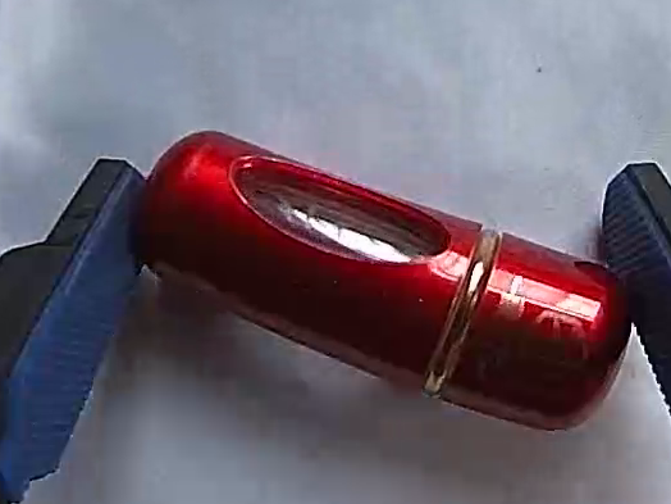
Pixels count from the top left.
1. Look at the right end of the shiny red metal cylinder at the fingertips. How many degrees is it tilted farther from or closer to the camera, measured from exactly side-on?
6 deg closer
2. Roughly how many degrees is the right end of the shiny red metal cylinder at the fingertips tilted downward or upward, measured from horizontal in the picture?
22 deg down
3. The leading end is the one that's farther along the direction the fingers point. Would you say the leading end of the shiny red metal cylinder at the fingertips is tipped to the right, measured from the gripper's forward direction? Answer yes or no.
No
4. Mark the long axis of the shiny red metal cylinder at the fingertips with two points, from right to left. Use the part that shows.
(617, 366) and (148, 180)
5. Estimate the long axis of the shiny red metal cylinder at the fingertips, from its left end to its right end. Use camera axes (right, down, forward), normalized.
x=0.91, y=0.38, z=-0.16
